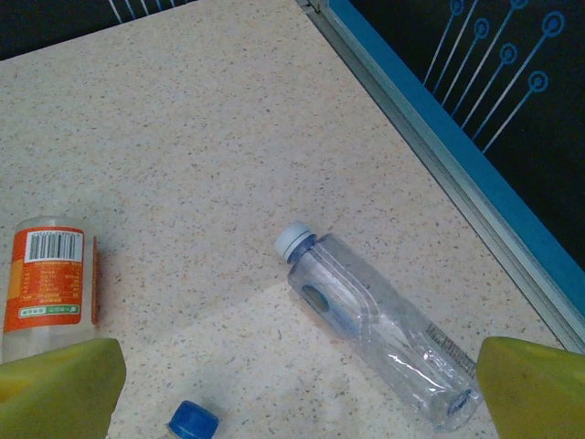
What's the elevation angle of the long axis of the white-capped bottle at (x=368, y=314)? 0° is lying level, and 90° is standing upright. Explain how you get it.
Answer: Ends: left (x=283, y=231); right (x=473, y=415)
Axis, right to left (right, down, forward): x=-0.69, y=-0.65, z=0.33
Up: x=-0.02, y=-0.44, z=-0.90
Result: 0 degrees
